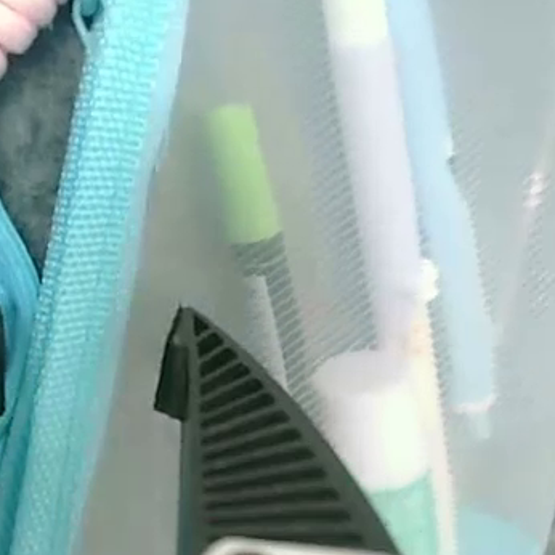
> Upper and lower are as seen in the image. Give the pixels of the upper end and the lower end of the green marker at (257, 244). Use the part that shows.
(224, 105) and (291, 388)
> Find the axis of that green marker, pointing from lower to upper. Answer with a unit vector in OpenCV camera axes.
x=-0.20, y=-0.93, z=-0.31
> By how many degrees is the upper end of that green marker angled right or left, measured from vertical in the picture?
left by 13 deg
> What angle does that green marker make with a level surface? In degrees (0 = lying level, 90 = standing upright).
3 deg
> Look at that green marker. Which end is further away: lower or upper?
the lower end
